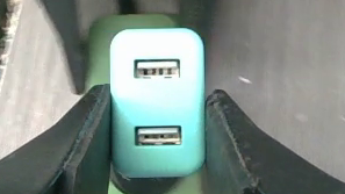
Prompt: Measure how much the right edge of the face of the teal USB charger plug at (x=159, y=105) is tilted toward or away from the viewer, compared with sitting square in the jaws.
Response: 0°

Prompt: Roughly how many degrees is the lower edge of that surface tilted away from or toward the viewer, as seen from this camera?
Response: away by 1°

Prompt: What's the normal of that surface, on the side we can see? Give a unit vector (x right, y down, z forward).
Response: x=0.01, y=0.01, z=-1.00

